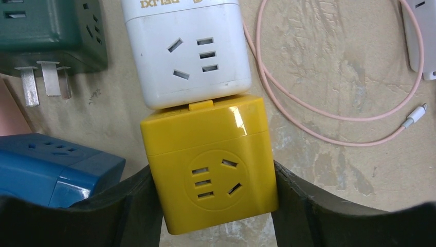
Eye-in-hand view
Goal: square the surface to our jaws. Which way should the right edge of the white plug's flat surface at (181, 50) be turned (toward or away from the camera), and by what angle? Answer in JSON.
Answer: {"turn": "toward", "degrees": 4}
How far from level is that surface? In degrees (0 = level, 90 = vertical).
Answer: 6 degrees
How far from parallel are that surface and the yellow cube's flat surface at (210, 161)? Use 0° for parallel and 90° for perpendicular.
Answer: 3 degrees
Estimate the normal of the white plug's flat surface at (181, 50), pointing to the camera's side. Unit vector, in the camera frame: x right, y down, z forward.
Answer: [0.06, 0.05, -1.00]
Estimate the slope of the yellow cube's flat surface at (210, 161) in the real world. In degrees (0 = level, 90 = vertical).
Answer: 7 degrees
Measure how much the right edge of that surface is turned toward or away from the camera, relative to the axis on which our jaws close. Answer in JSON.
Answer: {"direction": "away", "degrees": 5}
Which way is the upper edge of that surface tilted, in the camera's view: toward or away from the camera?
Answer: toward
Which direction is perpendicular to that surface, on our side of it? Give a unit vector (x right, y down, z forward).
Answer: [0.08, 0.11, -0.99]
